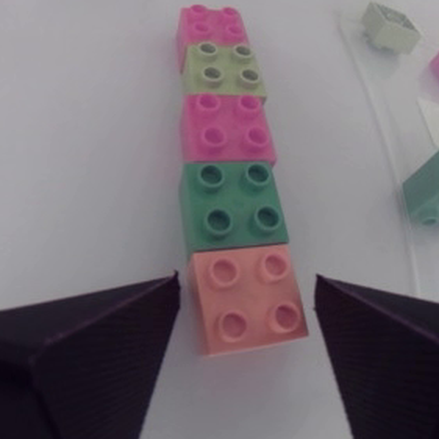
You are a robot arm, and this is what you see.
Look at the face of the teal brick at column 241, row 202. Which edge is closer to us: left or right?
the left edge
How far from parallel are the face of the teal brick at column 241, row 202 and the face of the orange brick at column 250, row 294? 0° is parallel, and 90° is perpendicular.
0°
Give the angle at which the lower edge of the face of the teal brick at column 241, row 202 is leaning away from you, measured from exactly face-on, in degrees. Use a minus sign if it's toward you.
-26
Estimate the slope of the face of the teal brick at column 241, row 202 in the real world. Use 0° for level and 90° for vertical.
4°
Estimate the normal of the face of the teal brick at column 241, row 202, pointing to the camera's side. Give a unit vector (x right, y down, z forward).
[0.12, -0.39, -0.91]
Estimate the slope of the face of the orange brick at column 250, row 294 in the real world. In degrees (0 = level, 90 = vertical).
4°
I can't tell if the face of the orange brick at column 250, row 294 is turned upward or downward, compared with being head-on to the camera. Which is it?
upward
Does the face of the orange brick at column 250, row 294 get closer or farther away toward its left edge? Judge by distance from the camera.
closer
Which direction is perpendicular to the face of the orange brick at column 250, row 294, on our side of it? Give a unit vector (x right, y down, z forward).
[0.13, -0.39, -0.91]
